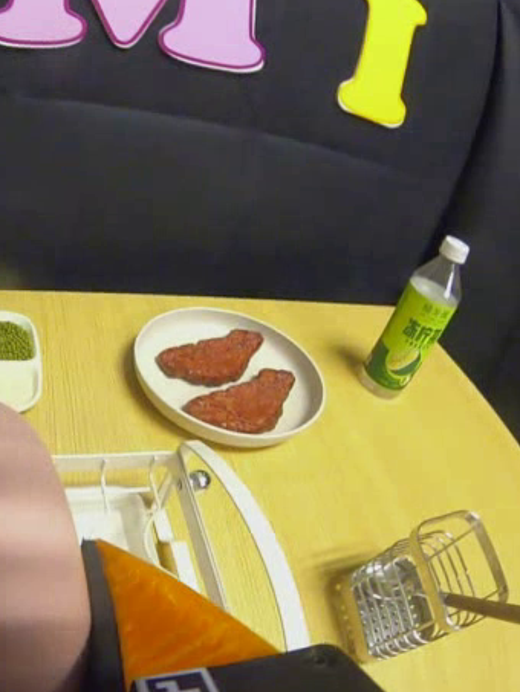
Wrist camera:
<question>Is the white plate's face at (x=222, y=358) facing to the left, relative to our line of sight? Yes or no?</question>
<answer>no</answer>
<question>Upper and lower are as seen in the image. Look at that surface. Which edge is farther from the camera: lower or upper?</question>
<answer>the upper edge</answer>
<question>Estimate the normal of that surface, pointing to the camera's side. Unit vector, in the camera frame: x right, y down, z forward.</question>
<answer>x=0.31, y=-0.75, z=-0.59</answer>
